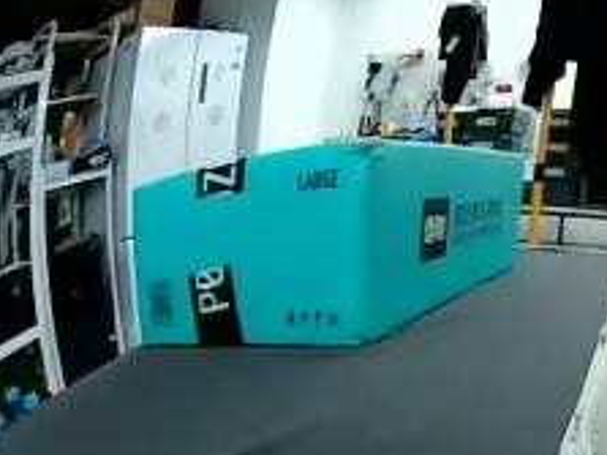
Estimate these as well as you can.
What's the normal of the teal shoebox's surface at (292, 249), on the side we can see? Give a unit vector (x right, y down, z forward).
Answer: [-0.58, 0.12, -0.80]
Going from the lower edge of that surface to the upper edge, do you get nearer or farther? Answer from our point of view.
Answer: nearer
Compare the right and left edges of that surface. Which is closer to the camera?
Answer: right
